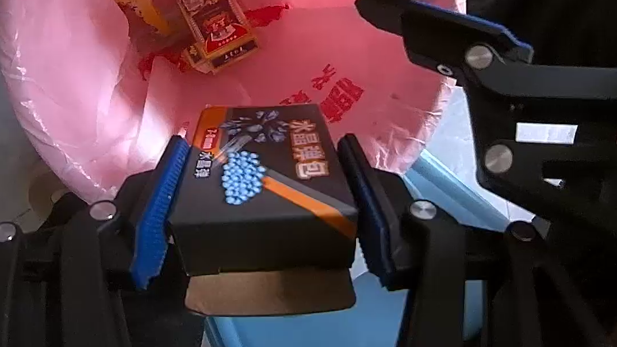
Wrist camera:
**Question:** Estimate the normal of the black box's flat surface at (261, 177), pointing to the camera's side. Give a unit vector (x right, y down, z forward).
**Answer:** x=-0.01, y=-0.80, z=-0.60

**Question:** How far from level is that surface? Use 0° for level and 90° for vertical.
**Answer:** 80°

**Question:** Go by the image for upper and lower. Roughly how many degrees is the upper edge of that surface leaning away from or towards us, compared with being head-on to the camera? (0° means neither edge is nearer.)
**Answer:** away from us by 53°

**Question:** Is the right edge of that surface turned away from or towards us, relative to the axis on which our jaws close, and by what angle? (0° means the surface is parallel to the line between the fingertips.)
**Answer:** towards us by 4°

